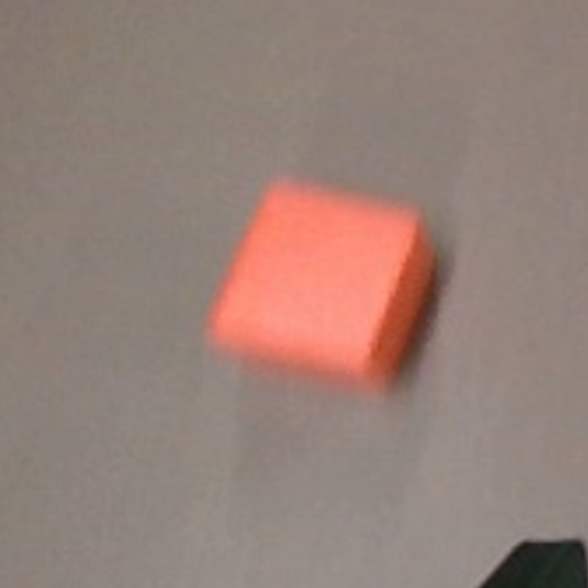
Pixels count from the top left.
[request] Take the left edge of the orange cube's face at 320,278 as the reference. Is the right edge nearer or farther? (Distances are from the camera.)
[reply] Nearer.
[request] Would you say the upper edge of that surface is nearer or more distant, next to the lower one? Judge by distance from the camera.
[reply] More distant.
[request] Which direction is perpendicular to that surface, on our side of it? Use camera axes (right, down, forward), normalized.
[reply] x=-0.21, y=-0.26, z=-0.94
